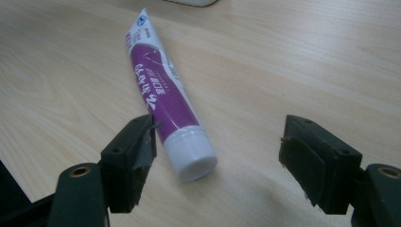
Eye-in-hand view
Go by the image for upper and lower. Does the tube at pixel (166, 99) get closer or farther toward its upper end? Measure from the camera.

Farther.

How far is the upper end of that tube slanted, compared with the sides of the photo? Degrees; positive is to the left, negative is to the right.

24

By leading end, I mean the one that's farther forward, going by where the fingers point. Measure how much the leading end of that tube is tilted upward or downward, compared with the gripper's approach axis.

31° up.

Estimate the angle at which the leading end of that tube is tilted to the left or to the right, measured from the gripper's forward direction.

26° left.

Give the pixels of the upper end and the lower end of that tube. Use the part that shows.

(129, 14) and (200, 177)

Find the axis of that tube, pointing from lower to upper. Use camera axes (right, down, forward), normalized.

x=-0.39, y=-0.70, z=0.61

